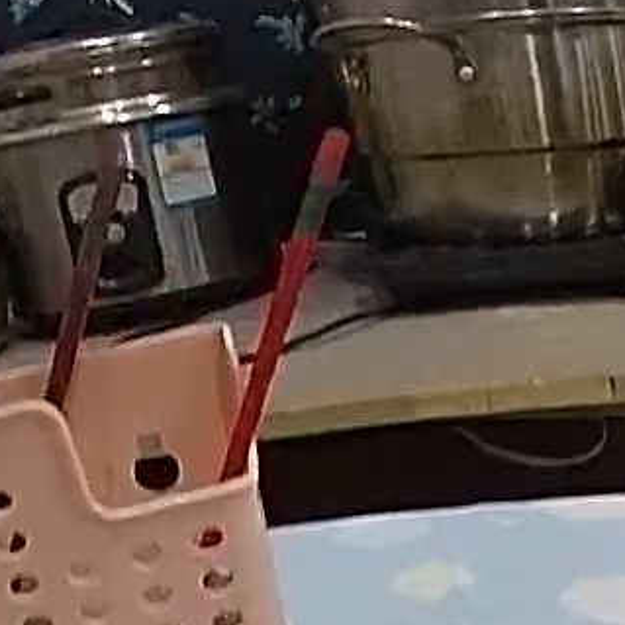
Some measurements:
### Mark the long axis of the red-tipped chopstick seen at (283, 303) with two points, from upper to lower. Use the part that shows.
(341, 127) and (227, 482)

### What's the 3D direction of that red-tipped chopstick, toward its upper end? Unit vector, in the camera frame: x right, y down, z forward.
x=0.30, y=-0.95, z=0.12

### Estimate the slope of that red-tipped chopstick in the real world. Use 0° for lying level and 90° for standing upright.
57 degrees.

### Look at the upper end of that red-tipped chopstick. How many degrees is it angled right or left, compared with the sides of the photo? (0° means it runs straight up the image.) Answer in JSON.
{"direction": "right", "degrees": 18}

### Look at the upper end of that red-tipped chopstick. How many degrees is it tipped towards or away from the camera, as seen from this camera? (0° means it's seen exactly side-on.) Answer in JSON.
{"direction": "away", "degrees": 7}

